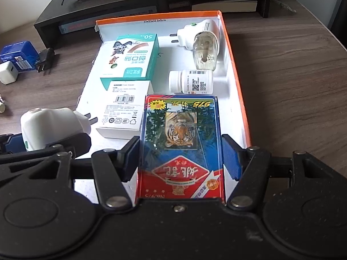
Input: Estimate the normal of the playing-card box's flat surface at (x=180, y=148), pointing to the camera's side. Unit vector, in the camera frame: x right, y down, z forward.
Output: [-0.02, -0.44, -0.90]
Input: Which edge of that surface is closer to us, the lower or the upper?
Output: lower
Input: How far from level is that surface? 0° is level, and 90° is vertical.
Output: 6°
